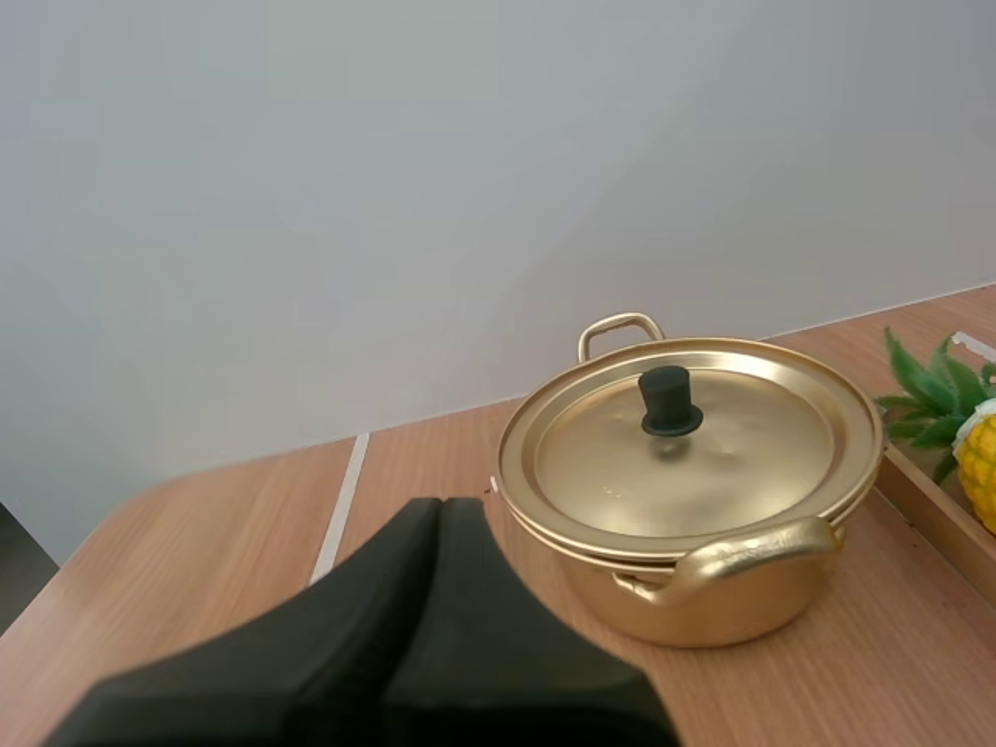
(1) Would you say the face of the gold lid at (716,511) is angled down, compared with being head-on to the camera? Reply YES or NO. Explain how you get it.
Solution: Normal (right, down, forward): [-0.26, -0.87, -0.41]
Result: NO
